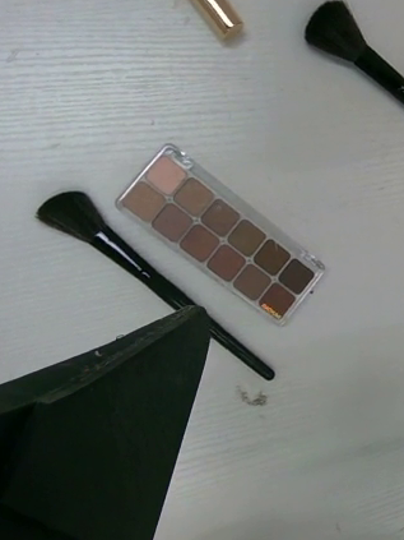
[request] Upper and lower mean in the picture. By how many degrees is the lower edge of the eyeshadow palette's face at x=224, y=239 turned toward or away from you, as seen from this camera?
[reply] Away by 1°.
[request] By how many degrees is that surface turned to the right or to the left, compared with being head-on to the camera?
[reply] 0°.
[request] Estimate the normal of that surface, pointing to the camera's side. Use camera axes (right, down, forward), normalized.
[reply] [-0.04, 0.07, -1.00]
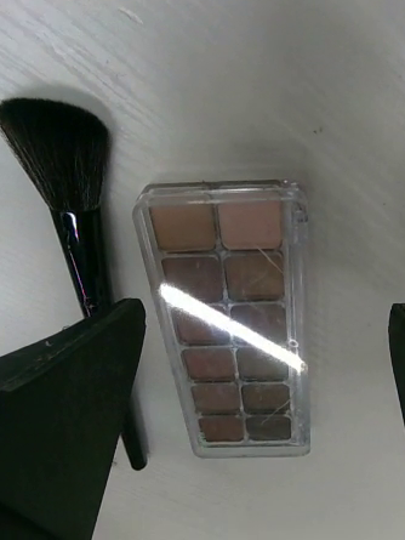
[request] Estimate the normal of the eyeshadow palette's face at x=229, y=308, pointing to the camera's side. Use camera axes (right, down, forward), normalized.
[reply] [-0.12, 0.59, -0.80]
